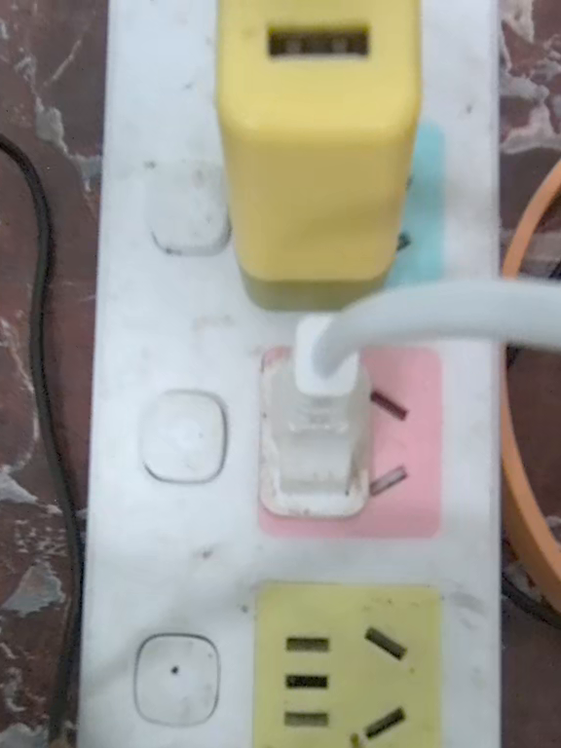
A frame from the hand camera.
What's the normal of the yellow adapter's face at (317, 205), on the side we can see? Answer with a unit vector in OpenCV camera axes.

x=-0.02, y=0.93, z=-0.37

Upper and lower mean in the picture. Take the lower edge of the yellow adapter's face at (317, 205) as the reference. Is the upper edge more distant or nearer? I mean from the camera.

Nearer

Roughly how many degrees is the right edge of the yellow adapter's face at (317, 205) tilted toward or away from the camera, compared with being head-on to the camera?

1° toward the camera

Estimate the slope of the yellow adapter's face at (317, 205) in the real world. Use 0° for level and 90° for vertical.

89°

